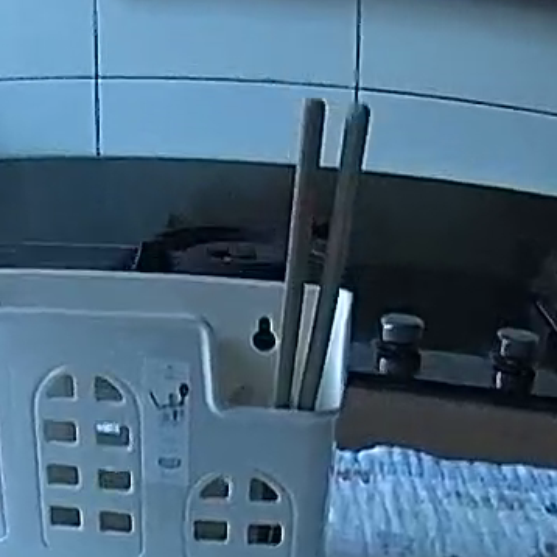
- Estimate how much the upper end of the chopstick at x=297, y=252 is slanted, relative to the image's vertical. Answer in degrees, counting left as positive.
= -6
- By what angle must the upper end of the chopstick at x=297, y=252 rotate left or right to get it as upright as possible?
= turn it left by 3 deg
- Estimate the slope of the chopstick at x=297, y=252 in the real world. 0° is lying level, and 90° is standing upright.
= 62 deg
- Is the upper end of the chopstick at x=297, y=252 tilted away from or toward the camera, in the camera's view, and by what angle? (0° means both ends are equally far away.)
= toward the camera by 39 deg
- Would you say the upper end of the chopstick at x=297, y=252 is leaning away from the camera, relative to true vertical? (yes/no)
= no
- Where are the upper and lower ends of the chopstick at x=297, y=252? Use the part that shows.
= x=313, y=97 and x=278, y=408
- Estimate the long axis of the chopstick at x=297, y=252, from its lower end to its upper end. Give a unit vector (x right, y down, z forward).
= x=0.08, y=-0.77, z=-0.64
